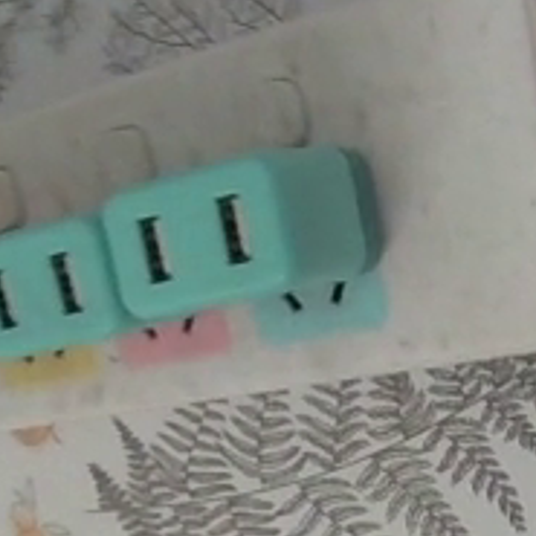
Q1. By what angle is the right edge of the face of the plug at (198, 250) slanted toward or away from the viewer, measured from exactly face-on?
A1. 29° toward the viewer

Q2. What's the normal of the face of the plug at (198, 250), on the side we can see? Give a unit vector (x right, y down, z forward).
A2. (-0.44, 0.12, -0.89)

